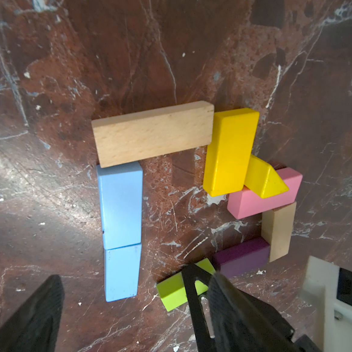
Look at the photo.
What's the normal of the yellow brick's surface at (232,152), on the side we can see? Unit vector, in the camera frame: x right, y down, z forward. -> x=0.40, y=0.48, z=-0.78
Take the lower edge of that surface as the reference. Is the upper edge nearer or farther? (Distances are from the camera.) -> nearer
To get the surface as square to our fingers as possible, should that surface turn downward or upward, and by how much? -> turn it up by 2°
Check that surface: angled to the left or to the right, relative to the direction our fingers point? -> right
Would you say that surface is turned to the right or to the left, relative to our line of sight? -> right
